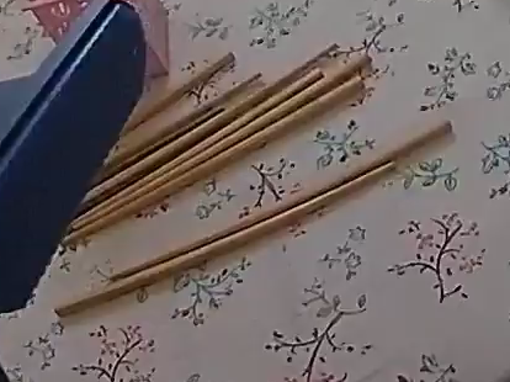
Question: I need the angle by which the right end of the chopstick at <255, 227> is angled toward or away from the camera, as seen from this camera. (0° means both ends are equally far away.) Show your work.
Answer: Ends: right <451, 126>; left <55, 309>
Axis, left to right (right, down, forward): x=0.89, y=-0.45, z=-0.06
Result: 5° toward the camera

